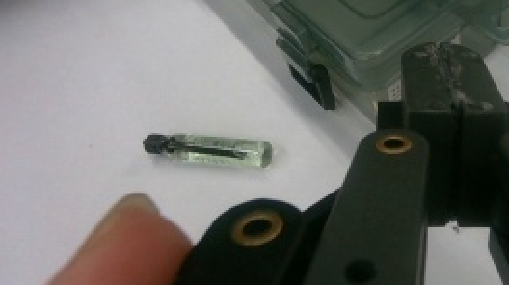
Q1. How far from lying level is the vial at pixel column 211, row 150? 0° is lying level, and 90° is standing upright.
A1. 2 deg

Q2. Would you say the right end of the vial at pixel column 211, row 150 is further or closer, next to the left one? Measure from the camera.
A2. closer

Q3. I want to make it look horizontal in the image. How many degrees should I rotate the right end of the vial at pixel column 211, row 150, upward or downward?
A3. turn it up by 7 deg

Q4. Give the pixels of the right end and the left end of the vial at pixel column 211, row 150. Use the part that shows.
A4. column 271, row 157 and column 143, row 142

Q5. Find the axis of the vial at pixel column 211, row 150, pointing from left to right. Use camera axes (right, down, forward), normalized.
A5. [0.87, 0.12, -0.48]

